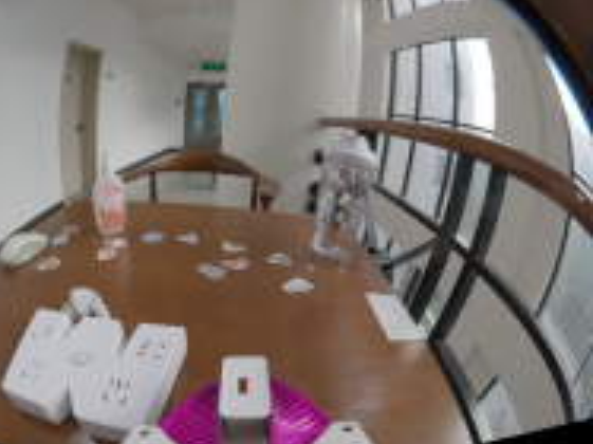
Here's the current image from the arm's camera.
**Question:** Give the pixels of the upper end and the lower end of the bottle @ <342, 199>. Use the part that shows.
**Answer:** <354, 134> and <327, 264>

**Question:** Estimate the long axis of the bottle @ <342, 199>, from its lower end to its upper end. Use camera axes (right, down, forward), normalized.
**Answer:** (0.18, -0.93, -0.31)

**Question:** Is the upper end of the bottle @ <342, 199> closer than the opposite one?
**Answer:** yes

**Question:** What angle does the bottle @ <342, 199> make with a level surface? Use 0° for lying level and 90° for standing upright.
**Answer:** 89 deg

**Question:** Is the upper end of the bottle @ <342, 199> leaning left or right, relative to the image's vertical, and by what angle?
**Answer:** 12 deg right

